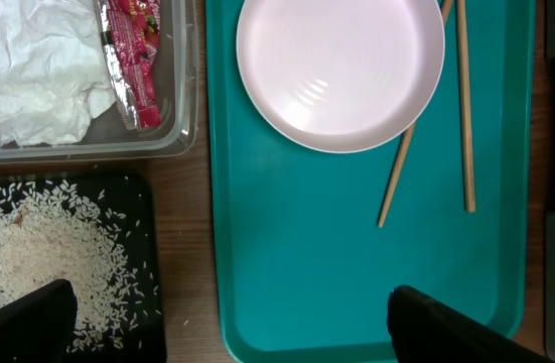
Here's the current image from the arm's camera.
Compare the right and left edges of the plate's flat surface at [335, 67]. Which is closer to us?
Left.

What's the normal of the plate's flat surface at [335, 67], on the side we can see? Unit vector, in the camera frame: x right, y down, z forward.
x=0.18, y=0.07, z=-0.98

